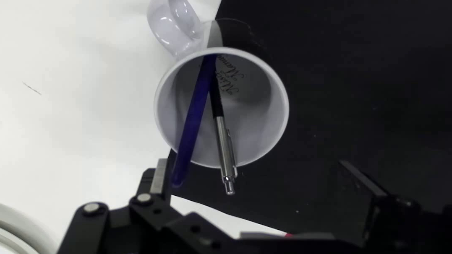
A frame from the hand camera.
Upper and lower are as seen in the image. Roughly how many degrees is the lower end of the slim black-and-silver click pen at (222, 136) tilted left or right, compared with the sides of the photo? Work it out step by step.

Ends: lower (232, 194); upper (212, 78)
Result: right by 10 degrees

